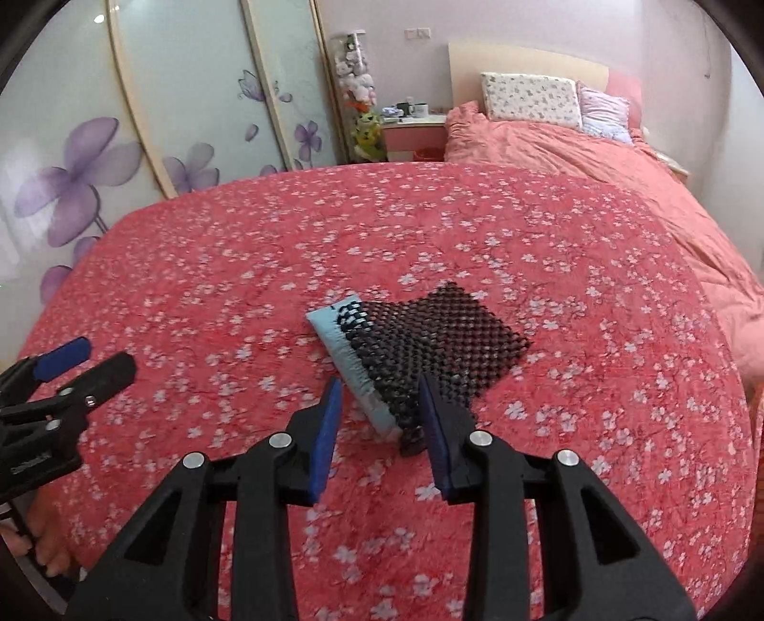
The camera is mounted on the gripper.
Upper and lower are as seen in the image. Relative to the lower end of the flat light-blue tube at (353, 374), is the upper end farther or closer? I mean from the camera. Farther
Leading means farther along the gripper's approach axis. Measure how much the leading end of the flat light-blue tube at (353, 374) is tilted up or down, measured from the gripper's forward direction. 25 degrees up
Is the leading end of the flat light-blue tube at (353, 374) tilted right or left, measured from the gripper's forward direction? Left
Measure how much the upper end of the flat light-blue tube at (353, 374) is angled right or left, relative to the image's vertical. 31 degrees left
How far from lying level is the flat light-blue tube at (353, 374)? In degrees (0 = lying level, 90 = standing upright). 4 degrees
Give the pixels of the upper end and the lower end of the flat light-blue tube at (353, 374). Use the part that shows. (315, 308) and (393, 438)
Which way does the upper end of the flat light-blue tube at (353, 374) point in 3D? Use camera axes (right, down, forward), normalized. x=-0.48, y=-0.57, z=0.67
